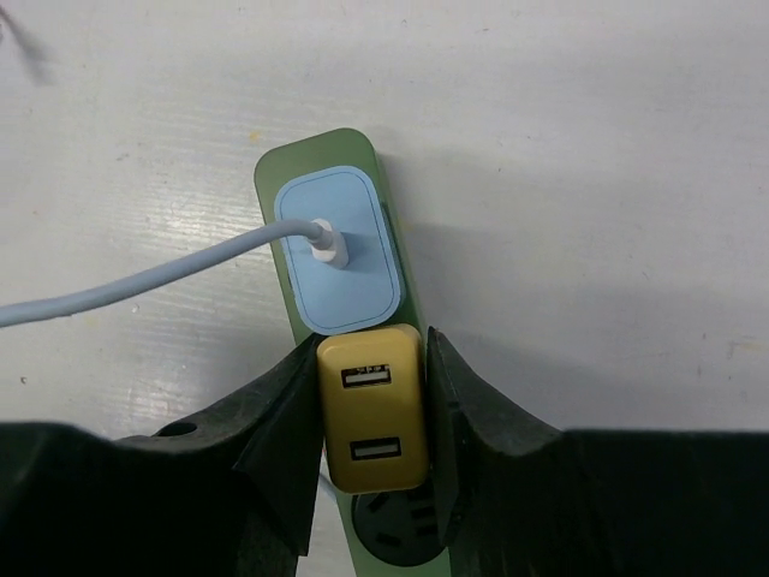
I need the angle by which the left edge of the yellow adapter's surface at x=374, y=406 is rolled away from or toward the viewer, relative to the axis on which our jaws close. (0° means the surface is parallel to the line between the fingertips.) toward by 4 degrees
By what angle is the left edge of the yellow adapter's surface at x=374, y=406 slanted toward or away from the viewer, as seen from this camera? toward by 1 degree
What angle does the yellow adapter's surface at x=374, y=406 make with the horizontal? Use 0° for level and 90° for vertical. 10 degrees
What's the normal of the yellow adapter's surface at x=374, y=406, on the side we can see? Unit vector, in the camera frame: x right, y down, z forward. [0.03, -0.06, -1.00]
